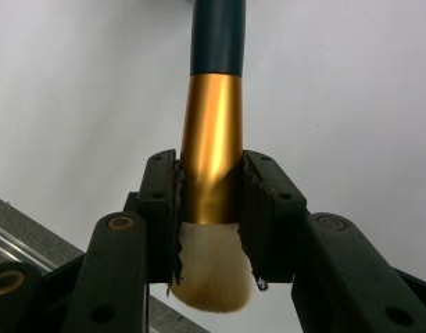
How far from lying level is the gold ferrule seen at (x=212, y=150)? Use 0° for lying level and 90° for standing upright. 16°
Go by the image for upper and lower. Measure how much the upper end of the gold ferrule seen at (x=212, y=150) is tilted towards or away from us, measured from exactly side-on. 6° away
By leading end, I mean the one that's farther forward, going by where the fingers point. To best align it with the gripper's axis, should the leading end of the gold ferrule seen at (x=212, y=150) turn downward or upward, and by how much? turn it 70° down
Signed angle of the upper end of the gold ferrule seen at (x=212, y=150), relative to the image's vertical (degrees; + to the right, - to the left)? 1
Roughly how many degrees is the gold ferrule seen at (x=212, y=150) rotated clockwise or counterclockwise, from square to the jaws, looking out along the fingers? 2° CW
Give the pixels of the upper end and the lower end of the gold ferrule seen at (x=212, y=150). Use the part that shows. (x=214, y=74) and (x=210, y=224)
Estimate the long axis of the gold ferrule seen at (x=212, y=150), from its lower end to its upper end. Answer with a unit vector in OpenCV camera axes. [0.02, -1.00, 0.04]
